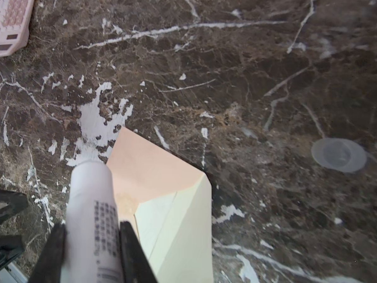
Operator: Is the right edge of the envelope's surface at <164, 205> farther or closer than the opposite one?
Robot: Closer.
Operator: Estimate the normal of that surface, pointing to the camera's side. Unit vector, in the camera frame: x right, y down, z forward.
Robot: [-0.12, 0.03, -0.99]
